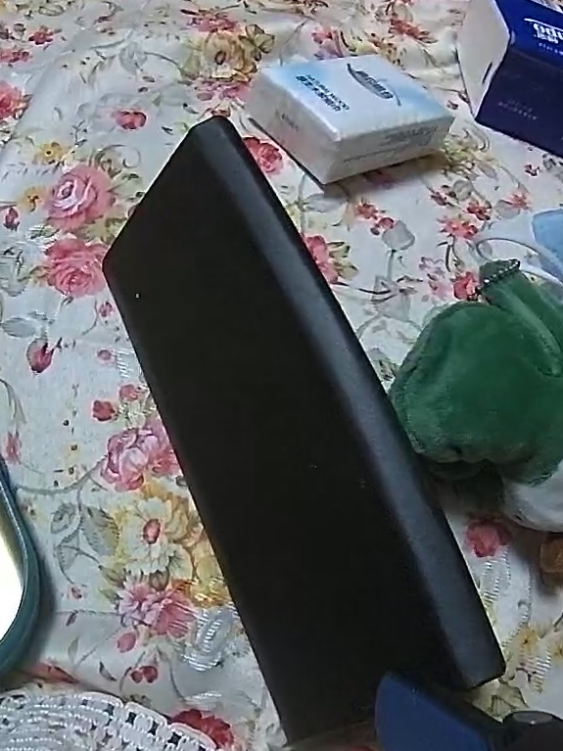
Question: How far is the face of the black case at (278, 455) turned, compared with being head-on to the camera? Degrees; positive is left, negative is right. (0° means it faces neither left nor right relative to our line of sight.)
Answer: 45

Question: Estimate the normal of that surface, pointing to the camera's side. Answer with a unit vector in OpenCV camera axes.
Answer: x=-0.70, y=0.04, z=-0.71

